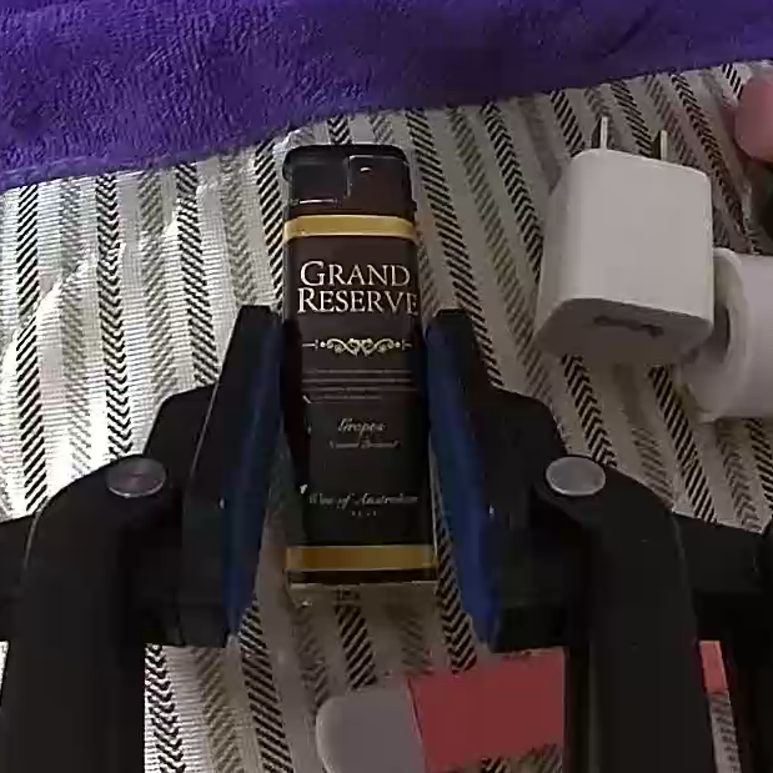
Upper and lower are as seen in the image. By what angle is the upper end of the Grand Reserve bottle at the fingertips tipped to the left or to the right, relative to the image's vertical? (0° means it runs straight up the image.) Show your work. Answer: Ends: upper (344, 142); lower (366, 587)
Result: 3° left
